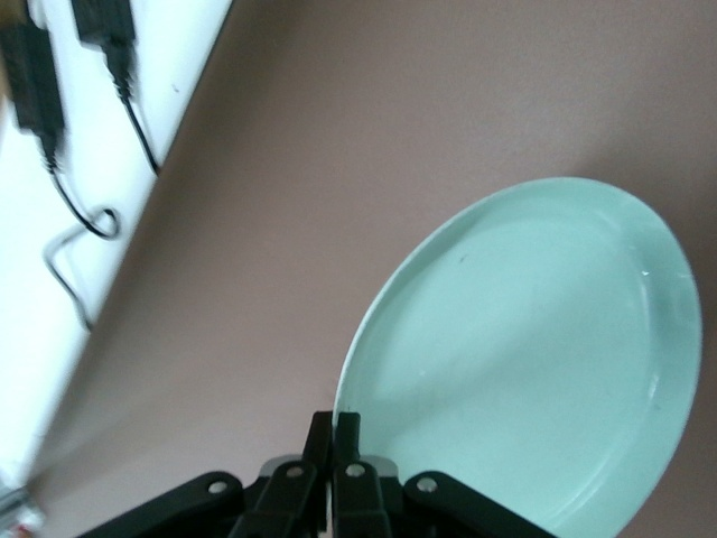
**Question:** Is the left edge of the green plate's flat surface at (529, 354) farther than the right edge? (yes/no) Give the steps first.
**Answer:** Normal (right, down, forward): (0.24, 0.20, -0.95)
Result: No.

